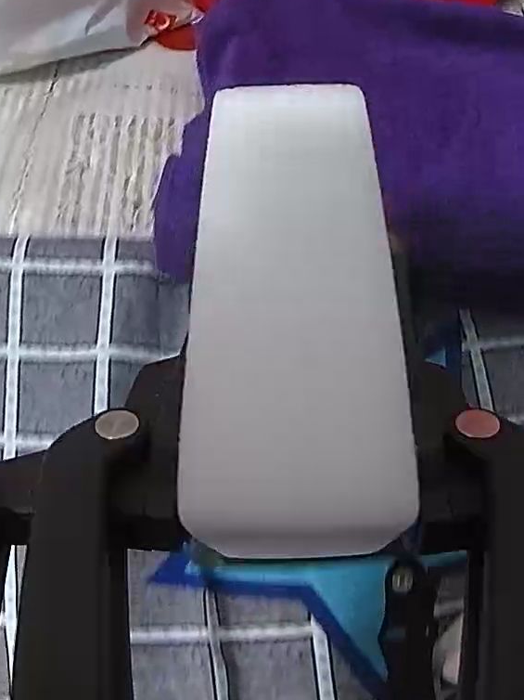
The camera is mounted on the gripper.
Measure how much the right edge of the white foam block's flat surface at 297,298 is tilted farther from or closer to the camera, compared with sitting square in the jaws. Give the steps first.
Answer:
Normal (right, down, forward): x=-0.03, y=-0.40, z=-0.91
Line between the fingertips: x=1.00, y=0.01, z=-0.04
Result: 0°
